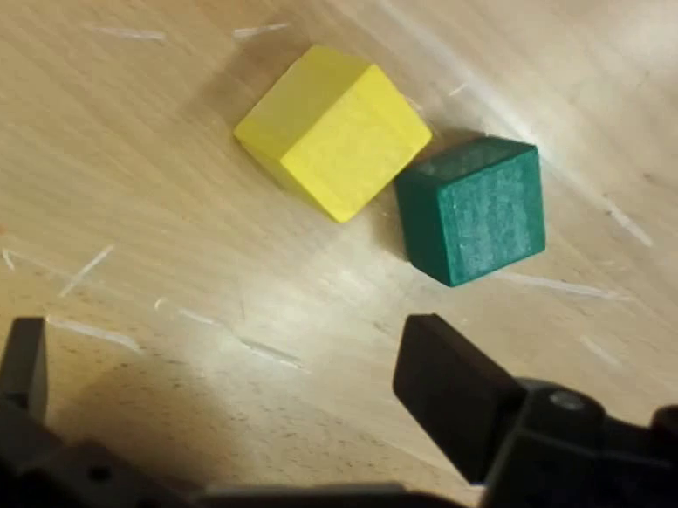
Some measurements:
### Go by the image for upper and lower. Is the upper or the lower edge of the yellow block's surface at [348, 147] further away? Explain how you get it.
Normal (right, down, forward): x=0.43, y=0.30, z=-0.85
Result: The lower edge

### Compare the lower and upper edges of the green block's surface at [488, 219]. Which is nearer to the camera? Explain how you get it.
Normal (right, down, forward): x=0.43, y=0.31, z=-0.85
Result: The upper edge

